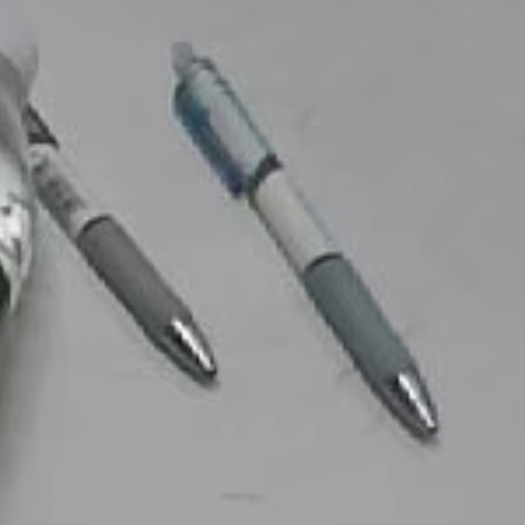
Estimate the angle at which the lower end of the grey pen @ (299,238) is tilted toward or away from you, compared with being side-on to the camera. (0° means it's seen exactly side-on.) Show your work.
Ends: lower (435,435); upper (171,49)
Axis, upper to lower (right, down, forward): x=0.43, y=0.71, z=-0.55
Result: 34 degrees toward me
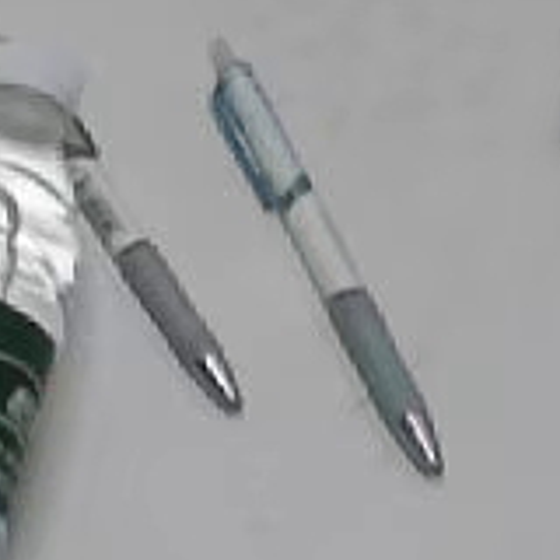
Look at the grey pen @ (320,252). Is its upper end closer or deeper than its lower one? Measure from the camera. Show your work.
Ends: upper (209,43); lower (438,474)
Axis, lower to upper (right, down, forward): x=-0.38, y=-0.85, z=0.36
Result: deeper
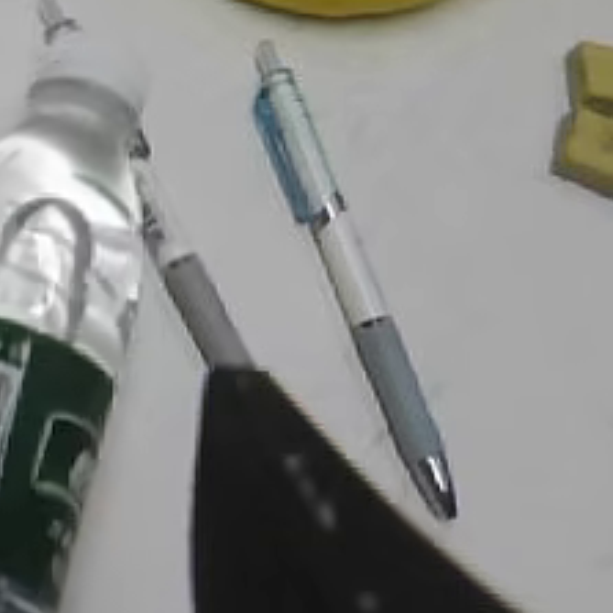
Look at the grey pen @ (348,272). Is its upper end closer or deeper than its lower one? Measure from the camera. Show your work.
Ends: upper (254,47); lower (451,518)
Axis, lower to upper (right, down, forward): x=-0.35, y=-0.92, z=0.18
Result: deeper
